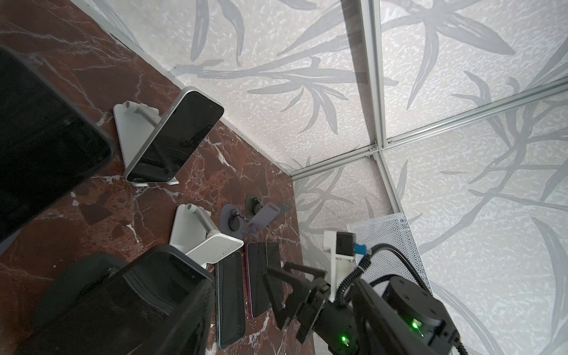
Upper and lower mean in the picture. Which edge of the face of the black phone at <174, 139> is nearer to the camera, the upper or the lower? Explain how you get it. Normal (right, down, forward): x=0.65, y=0.72, z=-0.25
Result: Upper.
